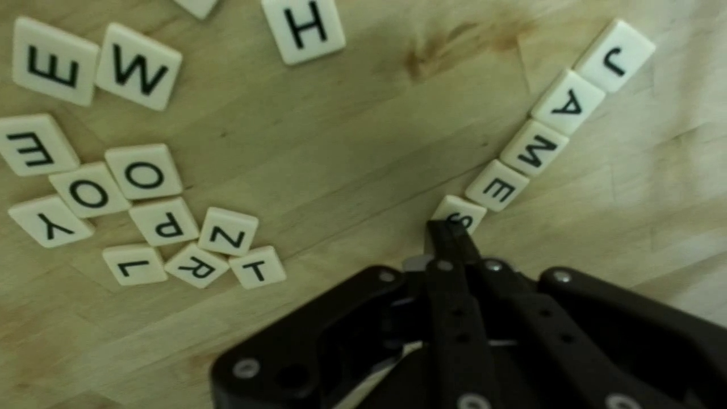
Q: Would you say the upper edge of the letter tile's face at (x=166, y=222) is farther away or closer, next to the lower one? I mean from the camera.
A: Closer.
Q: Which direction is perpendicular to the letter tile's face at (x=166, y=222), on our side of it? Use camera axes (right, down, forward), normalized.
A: (0.12, 0.62, -0.77)
